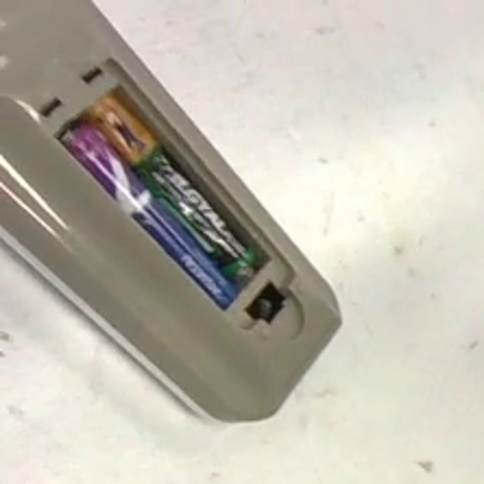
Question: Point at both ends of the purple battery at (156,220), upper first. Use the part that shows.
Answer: (69,127) and (232,303)

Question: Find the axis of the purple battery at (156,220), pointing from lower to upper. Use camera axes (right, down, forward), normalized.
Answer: x=-0.54, y=-0.78, z=-0.32

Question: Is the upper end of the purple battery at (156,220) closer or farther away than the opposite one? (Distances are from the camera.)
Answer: closer

